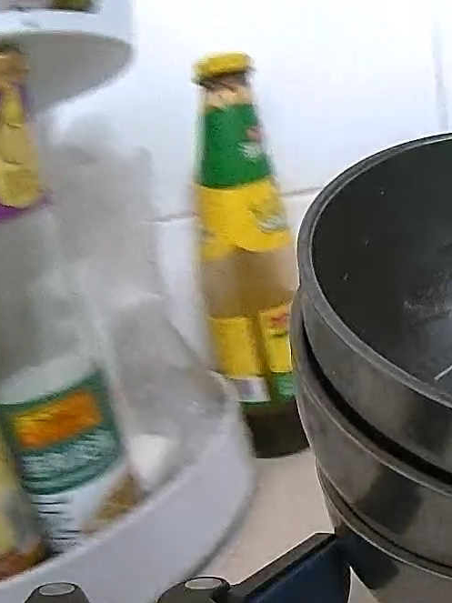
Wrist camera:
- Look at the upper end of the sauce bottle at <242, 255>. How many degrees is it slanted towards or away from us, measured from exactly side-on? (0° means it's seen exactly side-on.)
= Towards by 4°
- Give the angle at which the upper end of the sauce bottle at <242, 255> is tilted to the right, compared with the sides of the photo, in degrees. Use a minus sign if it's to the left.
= -7
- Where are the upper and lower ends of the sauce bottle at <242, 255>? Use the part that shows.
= <226, 53> and <278, 456>
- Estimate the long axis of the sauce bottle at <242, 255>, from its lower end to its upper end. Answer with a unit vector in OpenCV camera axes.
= x=-0.17, y=-0.98, z=-0.12
